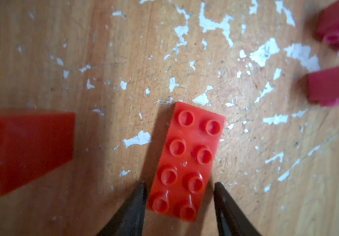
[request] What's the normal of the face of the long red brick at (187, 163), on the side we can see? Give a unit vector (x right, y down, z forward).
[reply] (-0.09, 0.05, -0.99)
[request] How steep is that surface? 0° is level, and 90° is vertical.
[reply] 5°
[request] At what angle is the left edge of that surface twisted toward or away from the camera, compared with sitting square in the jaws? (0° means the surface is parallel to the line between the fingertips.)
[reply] away by 1°
